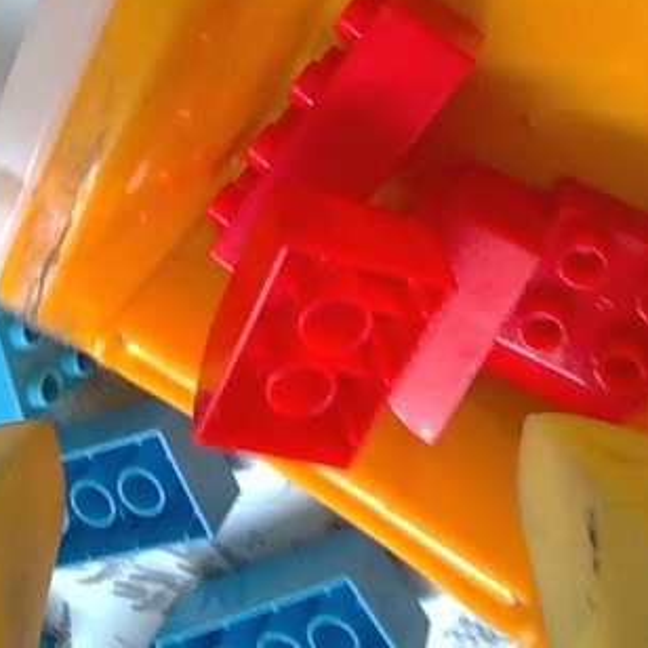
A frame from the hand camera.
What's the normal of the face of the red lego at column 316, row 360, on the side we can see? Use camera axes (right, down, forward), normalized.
(0.19, 0.61, -0.77)
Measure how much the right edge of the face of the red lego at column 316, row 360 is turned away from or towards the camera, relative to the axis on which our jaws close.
Away from the camera by 8 degrees
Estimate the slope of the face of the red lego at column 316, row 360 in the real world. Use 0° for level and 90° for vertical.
29 degrees
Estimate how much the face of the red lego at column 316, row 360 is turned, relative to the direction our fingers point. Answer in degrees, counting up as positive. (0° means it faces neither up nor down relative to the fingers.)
-1
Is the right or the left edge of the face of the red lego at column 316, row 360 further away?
The right edge
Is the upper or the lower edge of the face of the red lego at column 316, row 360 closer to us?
The upper edge
